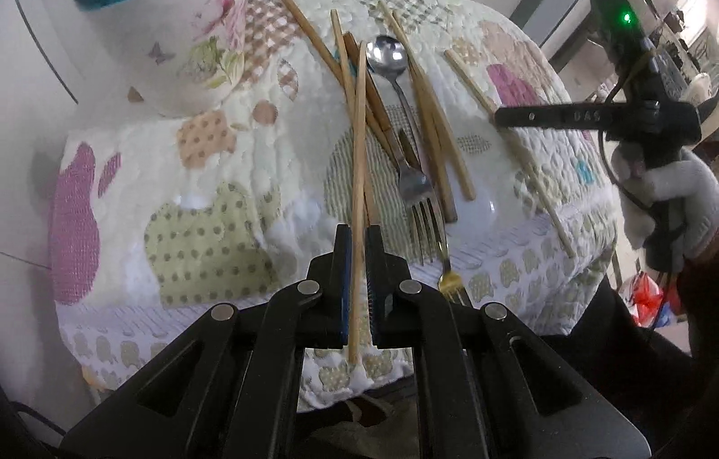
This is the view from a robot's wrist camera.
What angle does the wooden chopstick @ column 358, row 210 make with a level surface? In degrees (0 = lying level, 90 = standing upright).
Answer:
2°.
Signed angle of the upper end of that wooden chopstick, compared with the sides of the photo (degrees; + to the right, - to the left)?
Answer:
1
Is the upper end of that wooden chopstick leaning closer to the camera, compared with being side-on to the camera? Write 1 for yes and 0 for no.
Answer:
0
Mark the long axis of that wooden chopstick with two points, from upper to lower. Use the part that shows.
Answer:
column 361, row 56 and column 354, row 363
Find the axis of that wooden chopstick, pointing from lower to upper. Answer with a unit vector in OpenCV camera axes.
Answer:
x=0.02, y=-0.98, z=0.19
